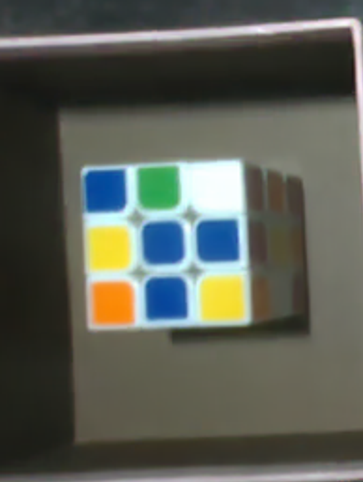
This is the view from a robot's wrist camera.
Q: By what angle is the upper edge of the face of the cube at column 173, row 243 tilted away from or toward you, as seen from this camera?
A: Away by 3°.
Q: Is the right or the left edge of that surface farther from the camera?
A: Left.
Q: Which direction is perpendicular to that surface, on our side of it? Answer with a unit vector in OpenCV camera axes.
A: [-0.46, -0.04, -0.89]
